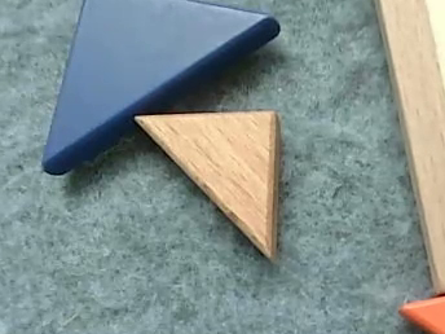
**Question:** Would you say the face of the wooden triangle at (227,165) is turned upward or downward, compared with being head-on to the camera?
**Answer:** Upward.

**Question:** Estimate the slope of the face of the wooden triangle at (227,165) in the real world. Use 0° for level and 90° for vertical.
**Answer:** 2 degrees.

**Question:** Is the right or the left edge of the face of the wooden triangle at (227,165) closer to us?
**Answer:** The right edge.

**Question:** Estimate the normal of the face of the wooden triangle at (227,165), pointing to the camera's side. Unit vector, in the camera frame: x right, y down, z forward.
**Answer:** (-0.24, -0.31, -0.92)

